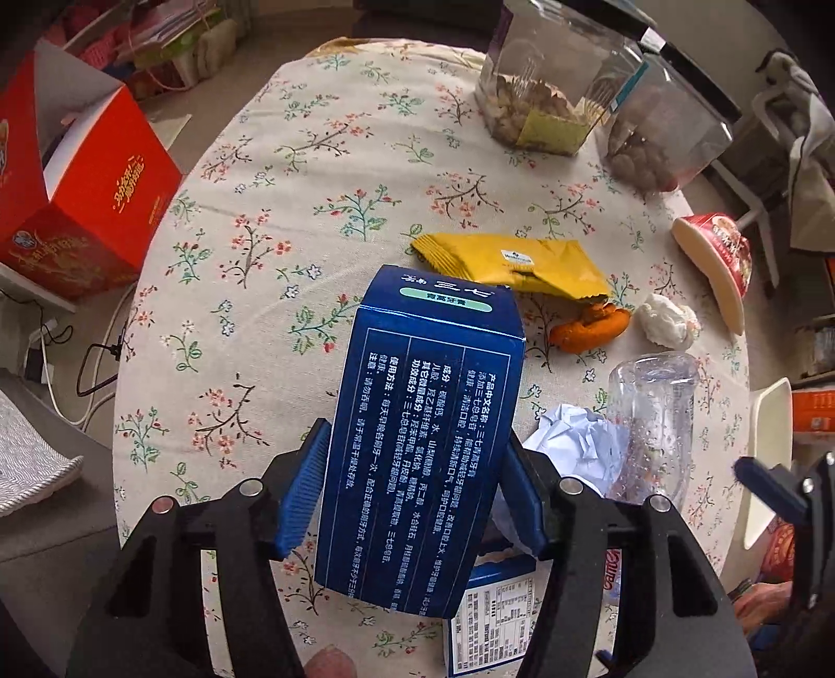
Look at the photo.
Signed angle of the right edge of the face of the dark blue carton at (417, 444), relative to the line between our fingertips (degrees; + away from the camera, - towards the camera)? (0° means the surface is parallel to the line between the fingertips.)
-2
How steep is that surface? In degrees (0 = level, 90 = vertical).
10 degrees
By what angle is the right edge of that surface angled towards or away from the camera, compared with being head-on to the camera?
0 degrees
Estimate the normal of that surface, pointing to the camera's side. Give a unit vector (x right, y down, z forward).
[-0.01, -0.10, -1.00]
